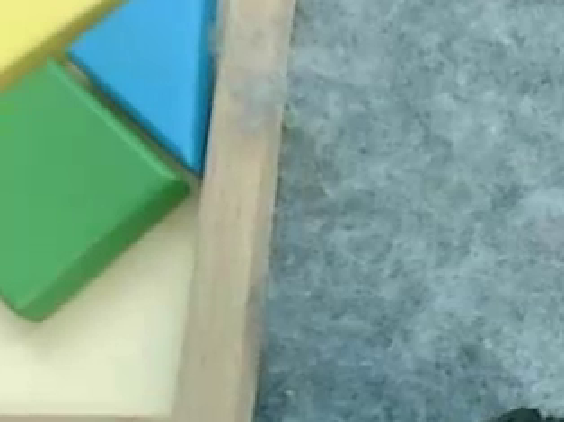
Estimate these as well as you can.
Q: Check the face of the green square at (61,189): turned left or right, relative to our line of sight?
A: left
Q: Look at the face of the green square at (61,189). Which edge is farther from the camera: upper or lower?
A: upper
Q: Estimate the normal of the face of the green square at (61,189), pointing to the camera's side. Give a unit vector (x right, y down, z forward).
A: x=-0.28, y=-0.35, z=-0.90
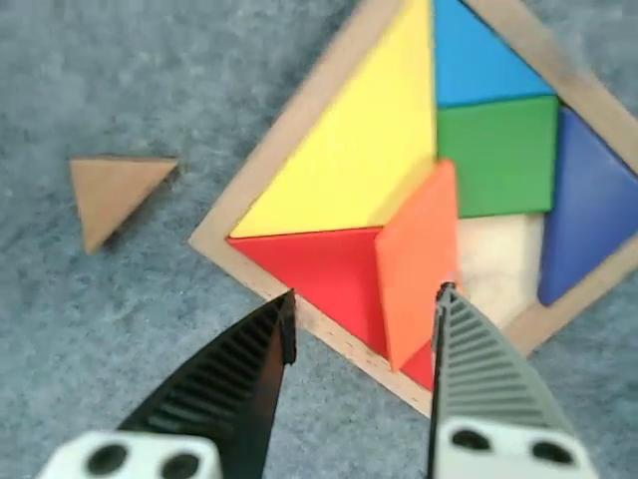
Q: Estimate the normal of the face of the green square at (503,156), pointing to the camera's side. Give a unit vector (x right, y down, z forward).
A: x=-0.02, y=0.33, z=-0.94
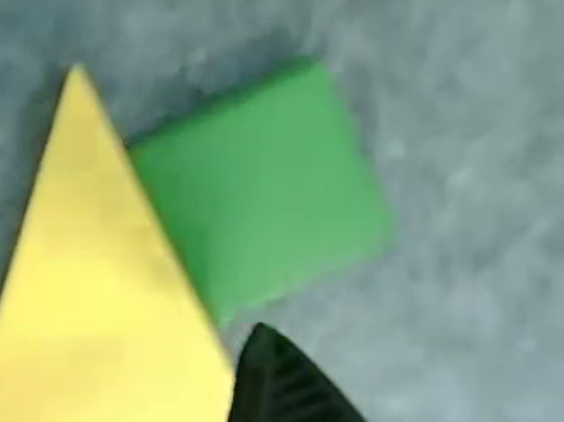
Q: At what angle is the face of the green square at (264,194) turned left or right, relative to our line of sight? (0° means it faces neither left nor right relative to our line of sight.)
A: 15° right
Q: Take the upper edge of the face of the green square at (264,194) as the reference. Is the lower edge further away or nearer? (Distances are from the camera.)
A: further away
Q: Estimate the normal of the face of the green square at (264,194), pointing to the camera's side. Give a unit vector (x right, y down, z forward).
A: x=0.27, y=0.21, z=-0.94
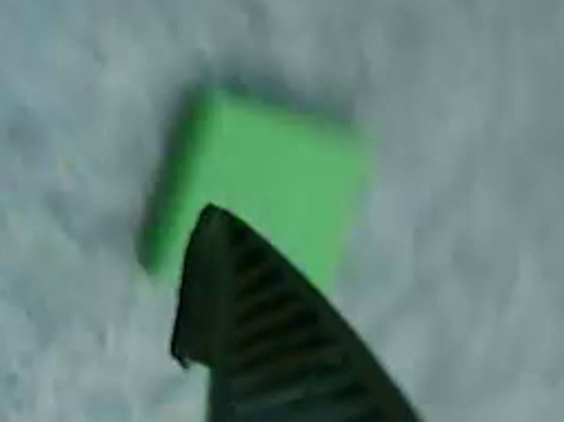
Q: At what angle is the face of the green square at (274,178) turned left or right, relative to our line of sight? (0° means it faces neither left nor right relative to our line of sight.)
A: 33° right
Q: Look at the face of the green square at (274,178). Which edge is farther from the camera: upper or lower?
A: lower
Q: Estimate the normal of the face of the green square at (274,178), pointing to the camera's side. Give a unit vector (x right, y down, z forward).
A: x=0.53, y=0.25, z=-0.81
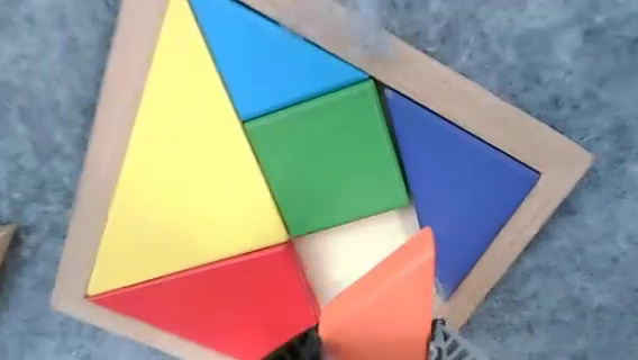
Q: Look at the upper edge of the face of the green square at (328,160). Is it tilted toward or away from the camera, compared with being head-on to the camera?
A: toward
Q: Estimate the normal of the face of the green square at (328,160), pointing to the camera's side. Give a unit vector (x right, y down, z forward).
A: x=-0.08, y=0.33, z=-0.94
